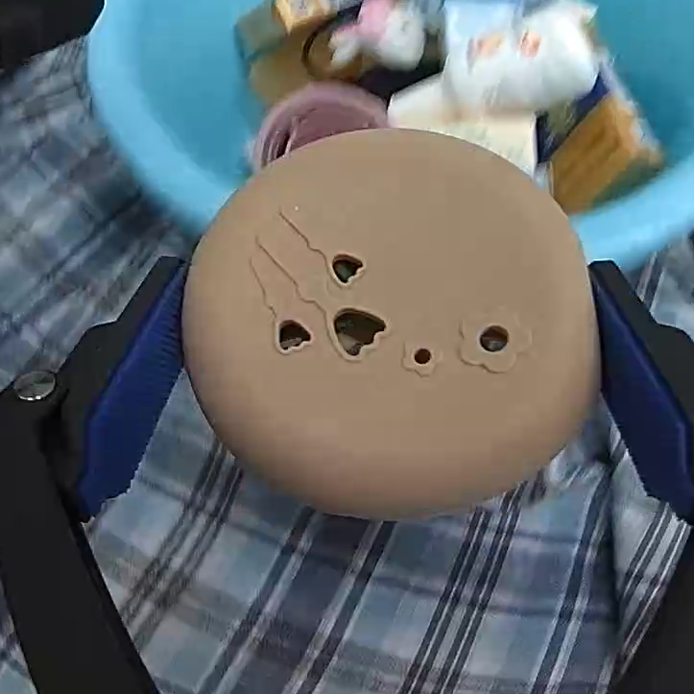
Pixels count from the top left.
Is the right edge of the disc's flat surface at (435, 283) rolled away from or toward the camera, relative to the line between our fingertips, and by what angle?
2° toward the camera
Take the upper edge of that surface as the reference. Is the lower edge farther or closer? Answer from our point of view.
closer
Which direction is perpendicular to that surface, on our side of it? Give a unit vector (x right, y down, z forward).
[-0.08, -0.28, -0.96]
